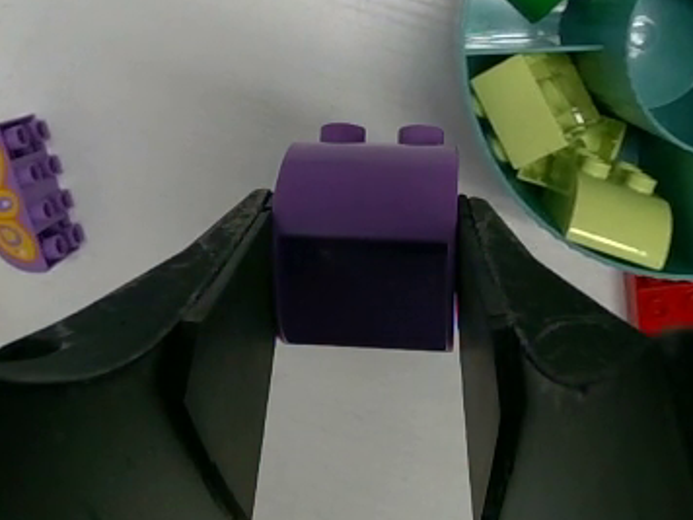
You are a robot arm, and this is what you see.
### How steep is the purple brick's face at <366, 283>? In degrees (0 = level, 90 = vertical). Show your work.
Normal (right, down, forward): (-0.12, 0.53, -0.84)
Up: (-0.09, 0.31, -0.95)
Result: 14 degrees

